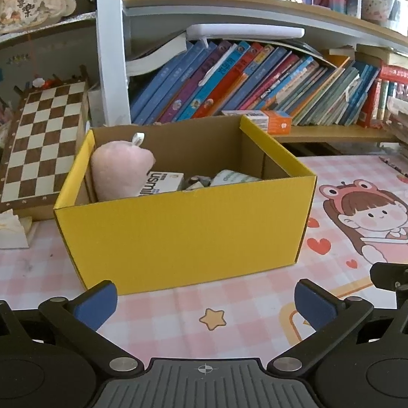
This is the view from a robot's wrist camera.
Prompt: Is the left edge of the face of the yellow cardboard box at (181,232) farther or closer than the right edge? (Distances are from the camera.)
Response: Closer.

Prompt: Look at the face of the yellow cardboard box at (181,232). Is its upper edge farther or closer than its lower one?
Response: Closer.

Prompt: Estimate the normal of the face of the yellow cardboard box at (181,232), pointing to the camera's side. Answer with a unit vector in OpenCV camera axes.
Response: [0.22, 0.54, -0.81]

